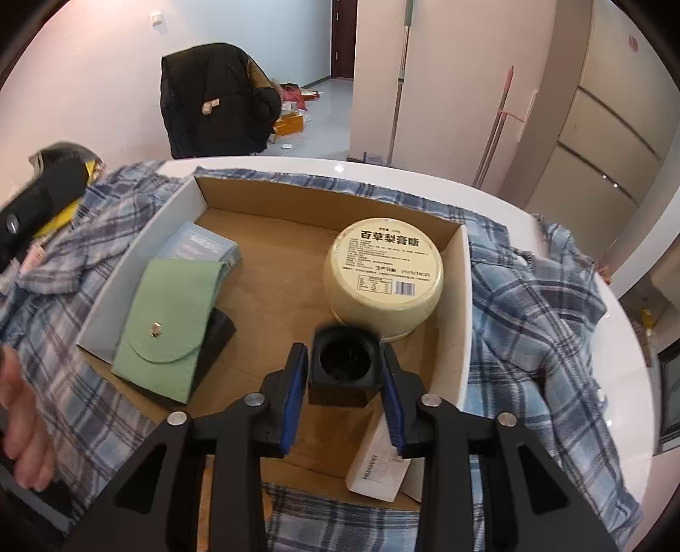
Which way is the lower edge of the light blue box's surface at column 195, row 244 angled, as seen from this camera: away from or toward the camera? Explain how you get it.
Normal (right, down, forward): (0.05, -0.57, -0.82)
Result: toward the camera
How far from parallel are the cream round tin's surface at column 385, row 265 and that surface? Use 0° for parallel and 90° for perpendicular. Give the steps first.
Normal (right, down, forward): (0.01, -0.53, -0.85)
Other normal: (0.05, -0.57, -0.82)
Result: 3°
